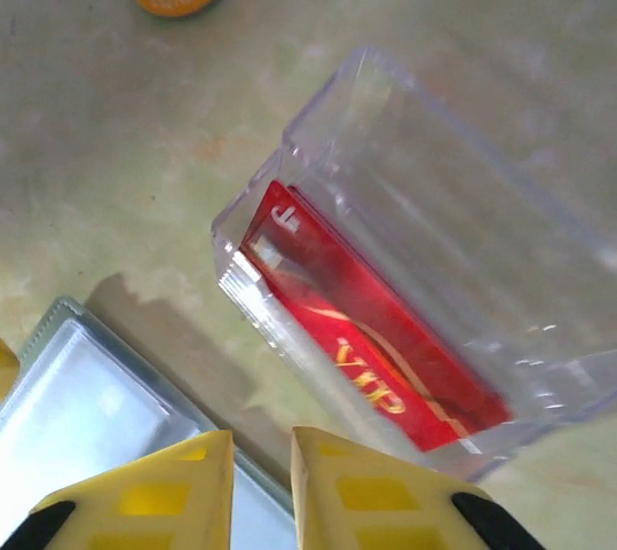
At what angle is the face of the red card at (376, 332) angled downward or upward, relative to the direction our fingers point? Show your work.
Normal (right, down, forward): [-0.58, 0.40, -0.70]
Fingers: [-0.11, -0.42, 0.90]
Result: downward by 7°

